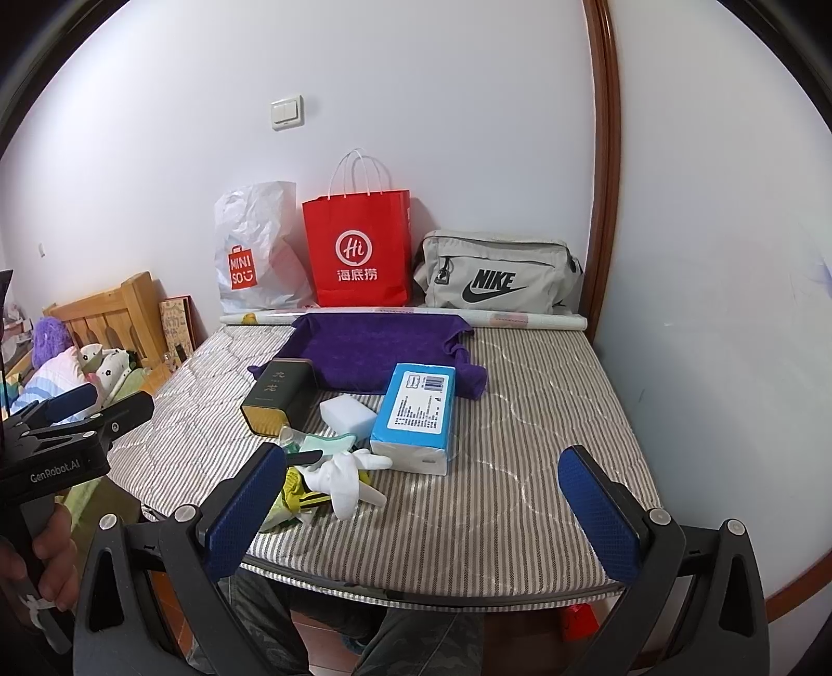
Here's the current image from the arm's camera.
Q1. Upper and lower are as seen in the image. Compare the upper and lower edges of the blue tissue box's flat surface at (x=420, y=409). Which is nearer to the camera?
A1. Lower.

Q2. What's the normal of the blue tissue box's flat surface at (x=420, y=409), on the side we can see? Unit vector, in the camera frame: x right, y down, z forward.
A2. x=-0.02, y=-0.85, z=-0.52

